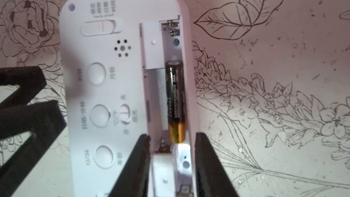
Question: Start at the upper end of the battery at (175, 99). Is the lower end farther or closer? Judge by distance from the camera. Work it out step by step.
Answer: Ends: lower (177, 143); upper (174, 60)
Axis, upper to lower (right, down, forward): (0.04, 0.95, 0.31)
Result: farther

